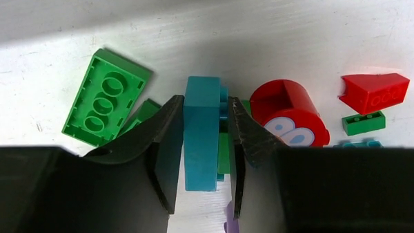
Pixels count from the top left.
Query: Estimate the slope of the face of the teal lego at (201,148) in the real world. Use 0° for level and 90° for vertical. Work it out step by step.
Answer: Normal (right, down, forward): (-0.04, 0.59, -0.80)
Up: (-0.04, 0.61, -0.79)
Result: 1 degree
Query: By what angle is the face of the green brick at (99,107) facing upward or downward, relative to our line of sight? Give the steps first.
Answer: Normal (right, down, forward): (-0.04, 0.58, -0.82)
Result: downward by 35 degrees
